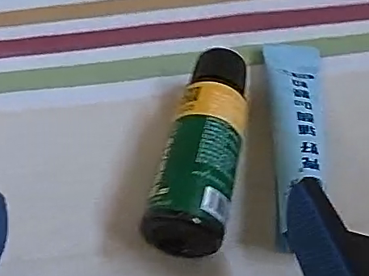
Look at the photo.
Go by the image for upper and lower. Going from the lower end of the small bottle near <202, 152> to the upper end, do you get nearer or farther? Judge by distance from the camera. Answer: farther
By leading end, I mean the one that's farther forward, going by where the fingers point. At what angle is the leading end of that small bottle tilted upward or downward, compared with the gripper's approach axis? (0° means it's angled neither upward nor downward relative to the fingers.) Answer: 30° upward
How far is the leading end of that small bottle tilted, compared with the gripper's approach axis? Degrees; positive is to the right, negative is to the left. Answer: 17
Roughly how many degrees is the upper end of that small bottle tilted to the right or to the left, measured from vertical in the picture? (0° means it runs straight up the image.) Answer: 13° to the right
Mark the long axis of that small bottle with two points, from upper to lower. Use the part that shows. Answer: <224, 48> and <178, 256>
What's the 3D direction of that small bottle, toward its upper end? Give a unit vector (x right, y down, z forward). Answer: [0.20, -0.78, 0.59]
